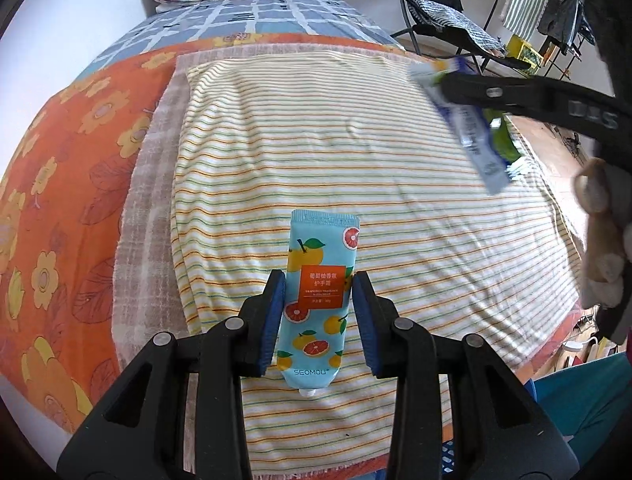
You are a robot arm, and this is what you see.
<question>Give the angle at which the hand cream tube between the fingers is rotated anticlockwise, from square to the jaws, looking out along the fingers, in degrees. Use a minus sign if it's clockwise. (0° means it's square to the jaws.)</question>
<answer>-7</answer>
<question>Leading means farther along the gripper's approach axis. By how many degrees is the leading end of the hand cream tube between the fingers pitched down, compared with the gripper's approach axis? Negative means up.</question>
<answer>-61</answer>
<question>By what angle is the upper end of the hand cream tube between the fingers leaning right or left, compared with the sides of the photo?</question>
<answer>7° right.</answer>
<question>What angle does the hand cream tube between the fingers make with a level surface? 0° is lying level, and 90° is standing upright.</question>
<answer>16°.</answer>
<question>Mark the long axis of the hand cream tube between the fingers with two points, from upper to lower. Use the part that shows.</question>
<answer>x=325, y=211 and x=305, y=393</answer>
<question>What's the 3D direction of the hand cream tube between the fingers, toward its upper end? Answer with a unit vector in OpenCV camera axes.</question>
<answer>(0.11, -0.98, 0.13)</answer>
